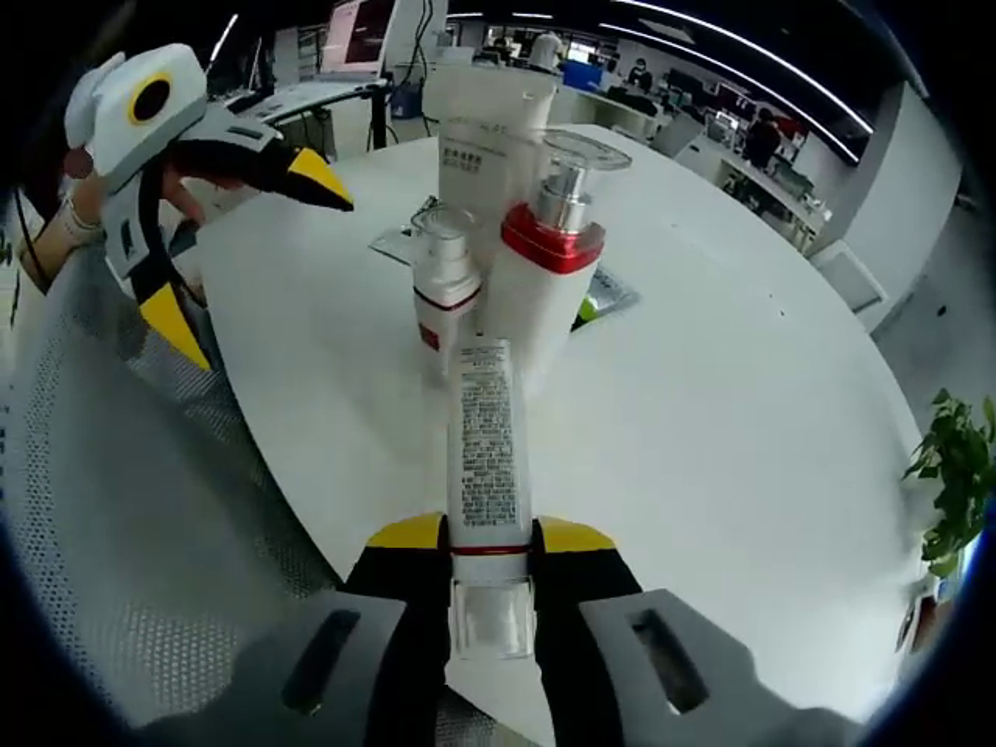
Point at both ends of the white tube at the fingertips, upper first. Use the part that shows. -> x=483, y=338 and x=495, y=657
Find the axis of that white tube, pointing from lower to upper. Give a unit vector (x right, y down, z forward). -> x=-0.04, y=-0.89, z=0.46
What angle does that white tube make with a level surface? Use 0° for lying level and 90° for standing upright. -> 6 degrees.
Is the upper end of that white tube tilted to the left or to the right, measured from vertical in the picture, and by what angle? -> Left by 2 degrees.
